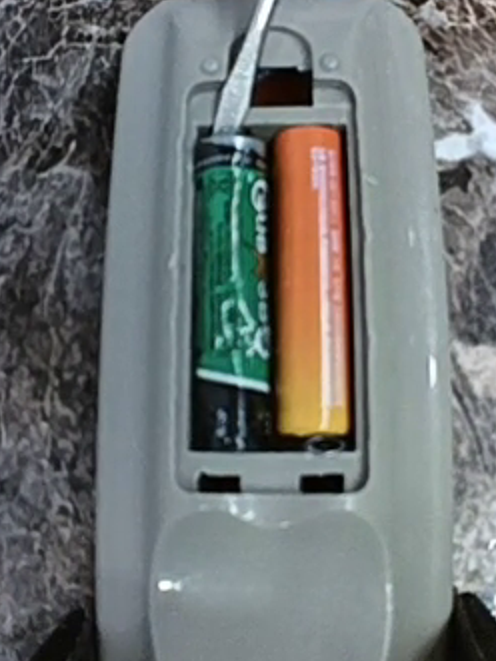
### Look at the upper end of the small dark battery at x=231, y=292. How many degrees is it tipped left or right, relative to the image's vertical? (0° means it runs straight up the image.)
1° left

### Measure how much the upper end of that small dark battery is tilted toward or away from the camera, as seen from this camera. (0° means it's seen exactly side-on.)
12° away from the camera

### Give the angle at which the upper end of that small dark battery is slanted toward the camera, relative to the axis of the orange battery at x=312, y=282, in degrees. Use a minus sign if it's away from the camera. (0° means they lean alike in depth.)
2

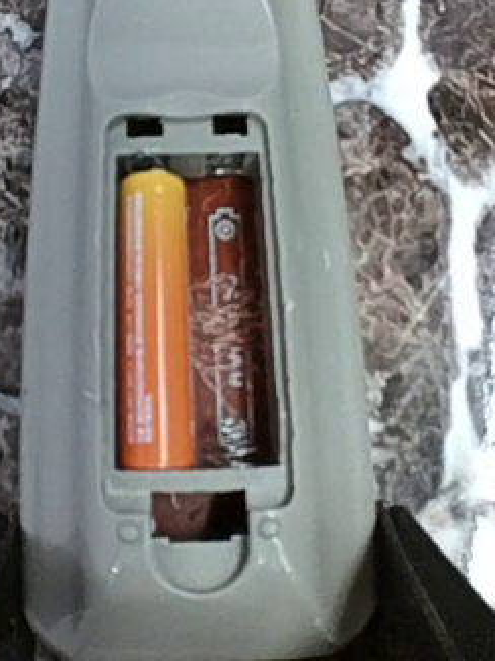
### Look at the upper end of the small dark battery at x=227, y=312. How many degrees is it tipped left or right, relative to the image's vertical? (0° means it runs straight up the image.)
3° left

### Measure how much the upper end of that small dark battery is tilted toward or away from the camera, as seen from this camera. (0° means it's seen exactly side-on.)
20° away from the camera

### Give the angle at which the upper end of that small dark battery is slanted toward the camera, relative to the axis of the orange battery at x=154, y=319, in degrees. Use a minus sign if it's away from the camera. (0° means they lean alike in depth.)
-3

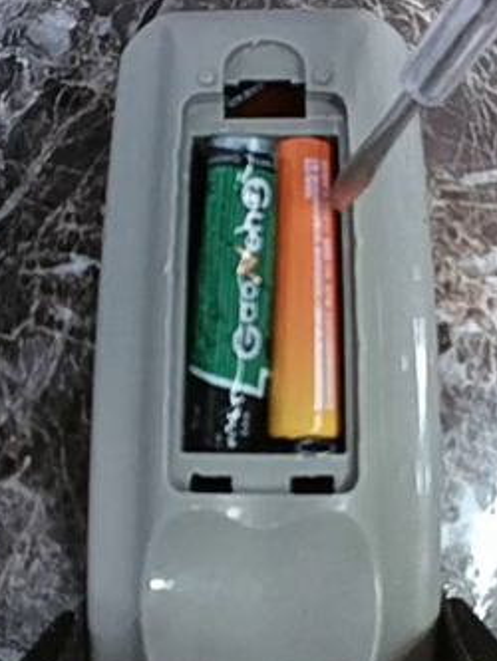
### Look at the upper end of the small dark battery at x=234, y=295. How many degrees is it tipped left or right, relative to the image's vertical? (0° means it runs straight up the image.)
5° right

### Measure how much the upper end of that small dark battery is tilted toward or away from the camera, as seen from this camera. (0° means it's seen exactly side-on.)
13° away from the camera

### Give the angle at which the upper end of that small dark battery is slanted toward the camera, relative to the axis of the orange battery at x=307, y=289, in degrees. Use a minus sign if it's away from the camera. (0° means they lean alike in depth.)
2

